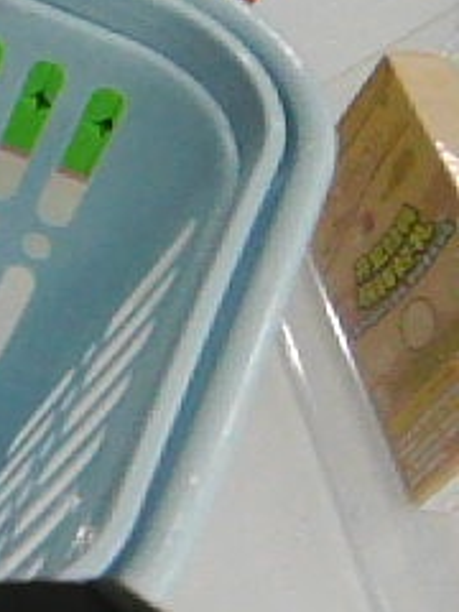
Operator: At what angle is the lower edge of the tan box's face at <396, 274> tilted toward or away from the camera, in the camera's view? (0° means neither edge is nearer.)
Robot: 6 degrees toward
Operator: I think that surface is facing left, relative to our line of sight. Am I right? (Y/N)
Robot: Y
